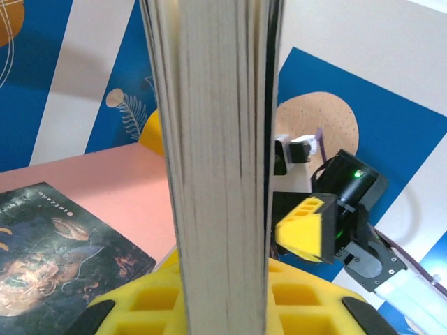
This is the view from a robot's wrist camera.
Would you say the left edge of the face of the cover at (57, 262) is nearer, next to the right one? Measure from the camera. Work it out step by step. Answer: Normal (right, down, forward): x=0.51, y=-0.80, z=-0.31
Result: yes
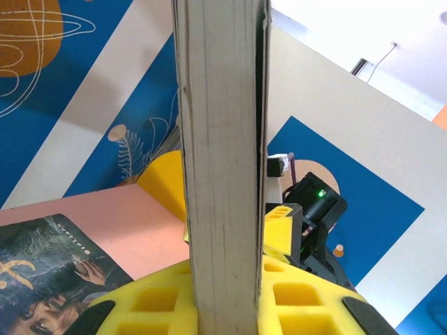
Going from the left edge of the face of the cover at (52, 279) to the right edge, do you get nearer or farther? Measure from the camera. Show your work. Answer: Normal (right, down, forward): x=0.66, y=-0.74, z=-0.13
Result: farther
